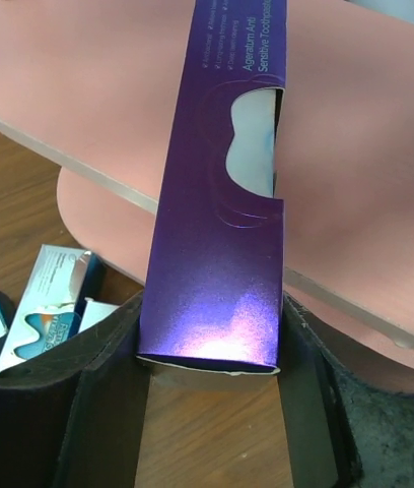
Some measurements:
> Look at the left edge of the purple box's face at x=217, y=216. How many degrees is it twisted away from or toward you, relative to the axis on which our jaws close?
Toward me by 1 deg.
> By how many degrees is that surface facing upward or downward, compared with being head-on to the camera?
Upward by 27 deg.
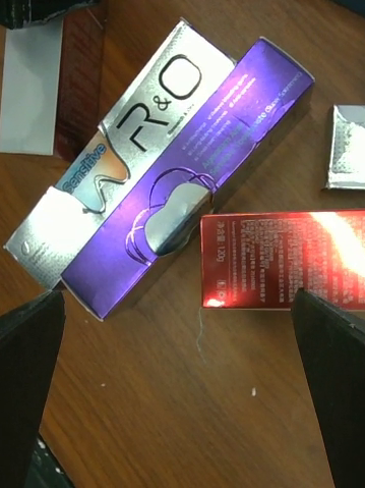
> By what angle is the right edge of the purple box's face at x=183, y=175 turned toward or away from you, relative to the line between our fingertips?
Toward me by 14 deg.
